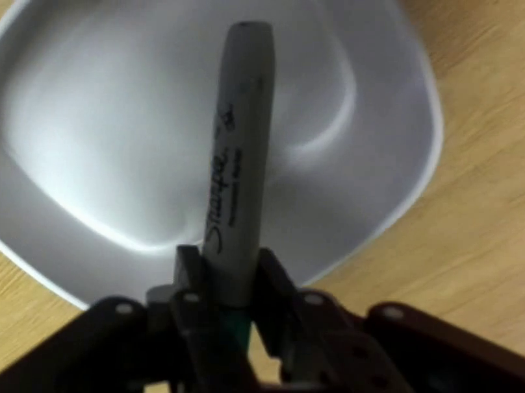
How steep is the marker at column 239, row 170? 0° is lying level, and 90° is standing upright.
27°.
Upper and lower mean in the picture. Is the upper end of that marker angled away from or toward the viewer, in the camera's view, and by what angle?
0°.
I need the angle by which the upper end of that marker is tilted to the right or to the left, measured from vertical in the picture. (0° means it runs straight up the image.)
5° right.
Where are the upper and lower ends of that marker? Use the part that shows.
column 253, row 21 and column 227, row 307
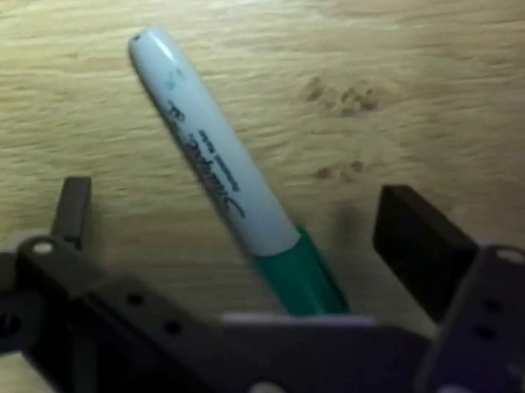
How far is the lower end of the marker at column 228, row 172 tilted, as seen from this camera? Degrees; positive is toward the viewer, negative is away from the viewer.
-18
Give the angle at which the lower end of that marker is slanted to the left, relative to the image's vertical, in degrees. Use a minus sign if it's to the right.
-33
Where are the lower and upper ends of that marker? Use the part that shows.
column 325, row 324 and column 139, row 32
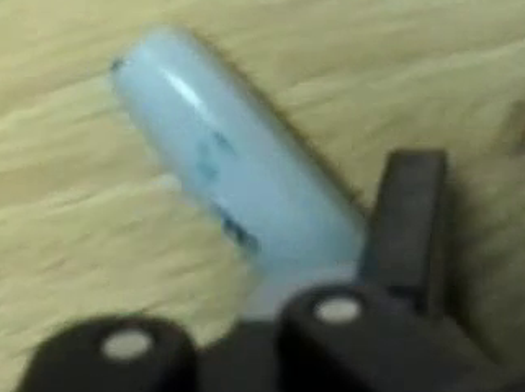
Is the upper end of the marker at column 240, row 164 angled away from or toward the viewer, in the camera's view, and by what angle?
4° away.
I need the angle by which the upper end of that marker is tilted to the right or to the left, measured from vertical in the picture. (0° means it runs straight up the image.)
38° left.
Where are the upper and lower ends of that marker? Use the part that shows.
column 141, row 36 and column 337, row 288
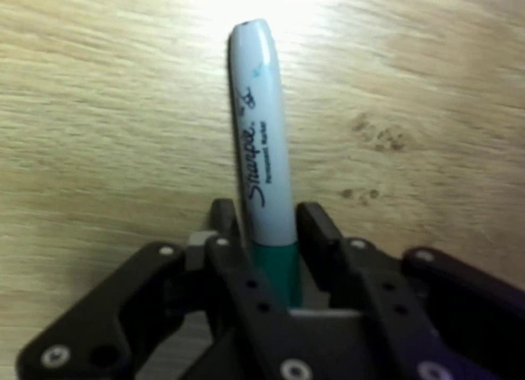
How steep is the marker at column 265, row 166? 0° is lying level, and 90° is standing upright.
6°.
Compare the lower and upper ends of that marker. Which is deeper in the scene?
Lower.
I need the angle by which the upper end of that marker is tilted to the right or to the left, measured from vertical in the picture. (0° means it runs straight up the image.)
6° left.
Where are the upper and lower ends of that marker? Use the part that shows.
column 251, row 20 and column 279, row 307
